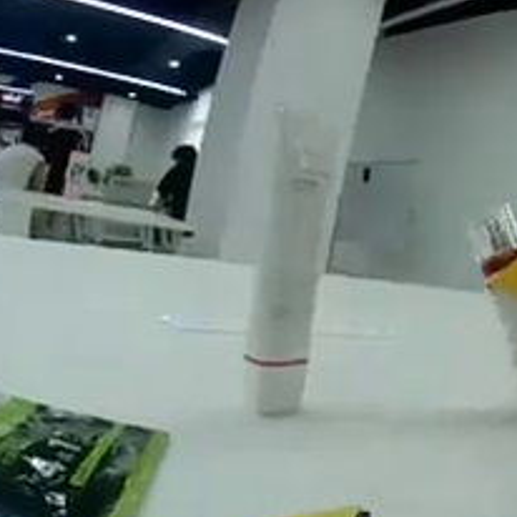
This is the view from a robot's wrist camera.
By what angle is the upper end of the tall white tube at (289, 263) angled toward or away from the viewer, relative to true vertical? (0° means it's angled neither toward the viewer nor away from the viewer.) Toward by 3°
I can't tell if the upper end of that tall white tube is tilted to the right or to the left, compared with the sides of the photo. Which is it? Right
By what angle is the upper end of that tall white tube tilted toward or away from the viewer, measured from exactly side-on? Toward by 9°
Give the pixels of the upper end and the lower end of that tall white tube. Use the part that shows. (316, 112) and (272, 416)
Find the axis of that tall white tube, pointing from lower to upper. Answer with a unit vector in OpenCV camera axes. x=0.14, y=-0.98, z=-0.14
